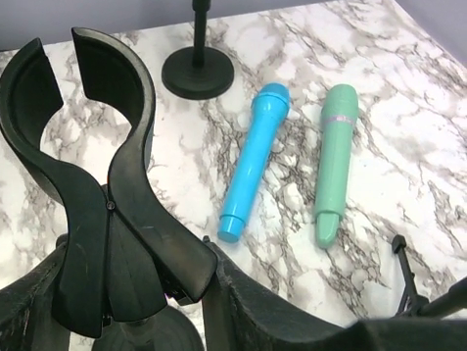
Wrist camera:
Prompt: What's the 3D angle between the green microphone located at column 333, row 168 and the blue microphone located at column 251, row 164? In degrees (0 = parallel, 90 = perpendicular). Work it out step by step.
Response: Ends: upper column 344, row 84; lower column 323, row 248
Axis, lower to upper (right, down, forward): x=0.21, y=-0.81, z=0.55
Other ends: upper column 278, row 83; lower column 226, row 241
Other axis, lower to upper: x=0.27, y=-0.78, z=0.56
Result: 4 deg

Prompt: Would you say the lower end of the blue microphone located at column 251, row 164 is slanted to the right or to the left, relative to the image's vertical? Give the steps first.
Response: Ends: lower column 226, row 241; upper column 278, row 83
Result: Left

